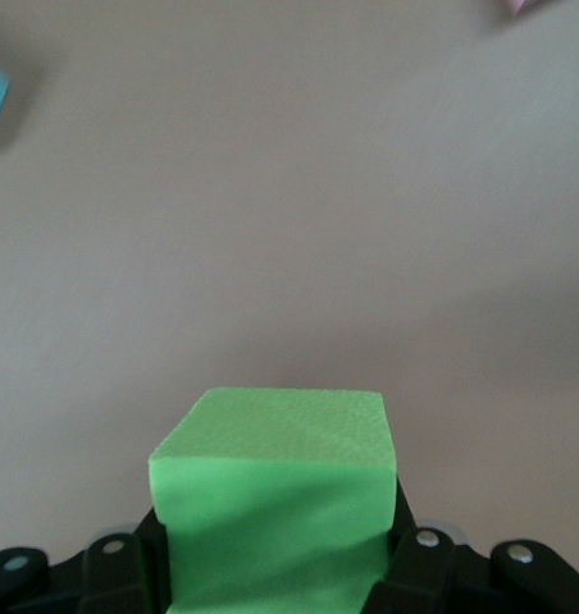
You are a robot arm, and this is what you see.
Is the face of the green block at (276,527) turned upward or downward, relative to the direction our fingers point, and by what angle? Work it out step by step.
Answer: Normal (right, down, forward): [-0.12, 0.15, -0.98]
Fingers: [0.05, -0.11, 0.99]
Result: 2 deg down
